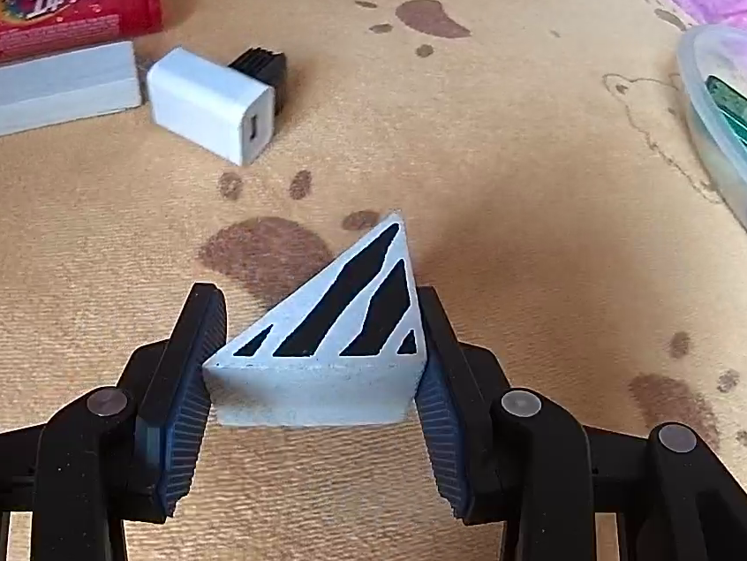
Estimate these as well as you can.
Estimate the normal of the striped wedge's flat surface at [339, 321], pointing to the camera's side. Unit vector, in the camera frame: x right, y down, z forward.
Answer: (0.12, -0.54, -0.83)
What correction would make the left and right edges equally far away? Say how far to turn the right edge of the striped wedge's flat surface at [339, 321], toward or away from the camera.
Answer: turn it toward the camera by 5 degrees
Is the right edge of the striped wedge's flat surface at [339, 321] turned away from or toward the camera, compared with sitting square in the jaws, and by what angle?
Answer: away by 1 degree
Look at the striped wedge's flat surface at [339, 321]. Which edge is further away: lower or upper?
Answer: upper
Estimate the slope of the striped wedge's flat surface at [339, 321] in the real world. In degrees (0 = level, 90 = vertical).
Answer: 3 degrees
